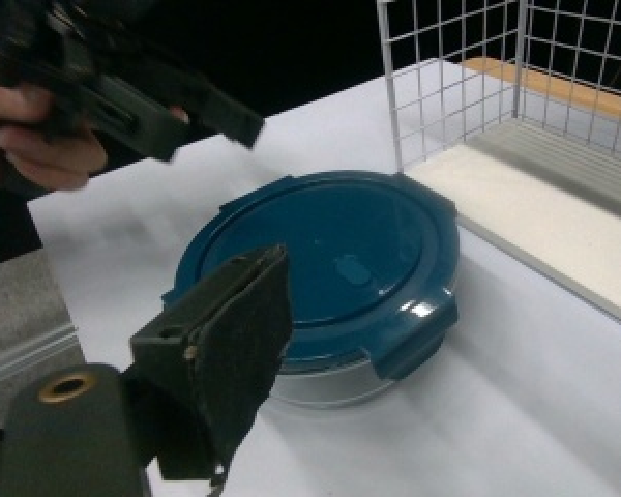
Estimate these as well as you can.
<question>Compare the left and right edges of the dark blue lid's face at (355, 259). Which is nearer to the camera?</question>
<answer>the right edge</answer>
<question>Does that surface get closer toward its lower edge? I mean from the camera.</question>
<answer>yes</answer>
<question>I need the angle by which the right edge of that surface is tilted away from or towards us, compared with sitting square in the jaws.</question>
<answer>towards us by 3 degrees</answer>
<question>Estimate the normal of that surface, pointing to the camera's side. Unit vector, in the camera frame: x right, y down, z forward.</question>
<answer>[-0.21, -0.75, -0.63]</answer>
